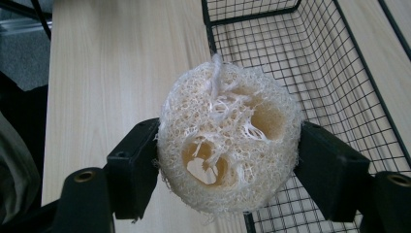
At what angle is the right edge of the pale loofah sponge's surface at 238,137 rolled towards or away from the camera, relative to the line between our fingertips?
Away from the camera by 9 degrees
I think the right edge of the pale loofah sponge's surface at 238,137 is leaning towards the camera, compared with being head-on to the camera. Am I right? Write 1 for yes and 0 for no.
0
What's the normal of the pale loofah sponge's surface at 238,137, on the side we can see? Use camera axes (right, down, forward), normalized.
x=0.17, y=0.00, z=-0.99
